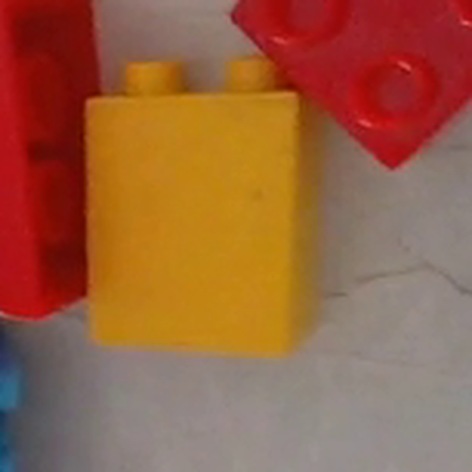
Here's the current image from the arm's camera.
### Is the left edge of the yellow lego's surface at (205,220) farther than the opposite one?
yes

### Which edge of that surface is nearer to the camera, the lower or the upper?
upper

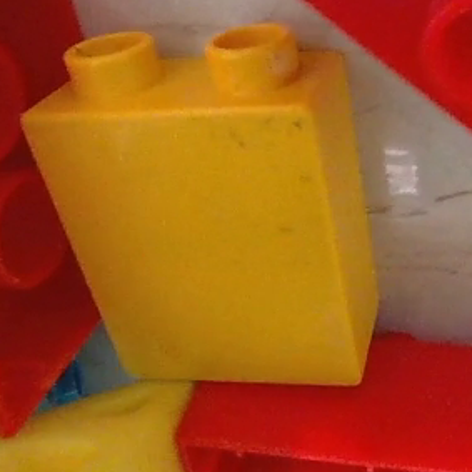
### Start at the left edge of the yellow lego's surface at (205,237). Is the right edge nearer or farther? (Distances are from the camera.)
nearer

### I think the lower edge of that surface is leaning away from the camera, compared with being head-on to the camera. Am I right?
yes

